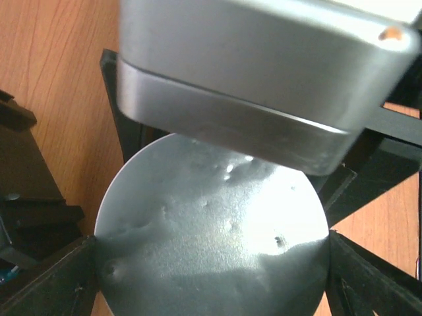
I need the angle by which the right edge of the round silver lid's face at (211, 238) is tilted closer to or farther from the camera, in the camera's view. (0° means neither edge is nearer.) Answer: Closer to the camera by 3 degrees.
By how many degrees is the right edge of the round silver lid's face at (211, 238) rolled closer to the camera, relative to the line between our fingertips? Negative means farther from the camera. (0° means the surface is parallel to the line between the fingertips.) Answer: 3
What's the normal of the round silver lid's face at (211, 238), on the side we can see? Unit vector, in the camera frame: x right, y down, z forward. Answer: [-0.05, -0.18, -0.98]
